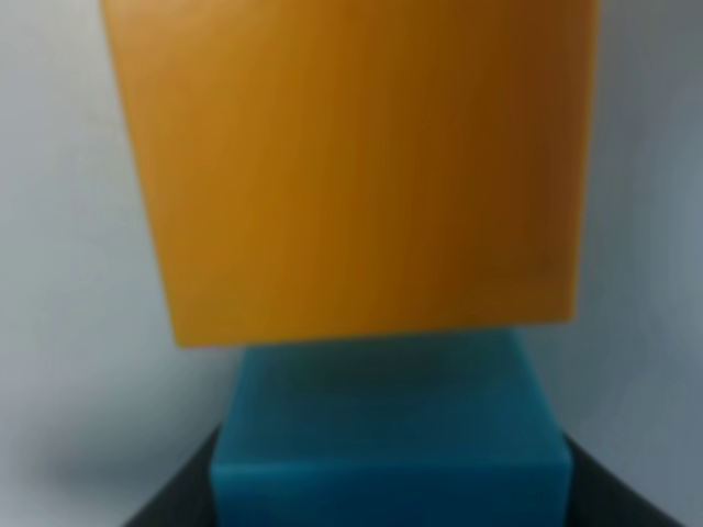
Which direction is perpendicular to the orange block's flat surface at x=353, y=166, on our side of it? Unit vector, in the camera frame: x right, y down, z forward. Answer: [0.03, 0.37, -0.93]
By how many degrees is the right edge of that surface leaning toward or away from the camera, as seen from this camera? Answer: 2 degrees away
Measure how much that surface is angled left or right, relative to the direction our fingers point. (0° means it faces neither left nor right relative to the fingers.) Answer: 2 degrees right
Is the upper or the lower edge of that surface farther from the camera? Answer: lower
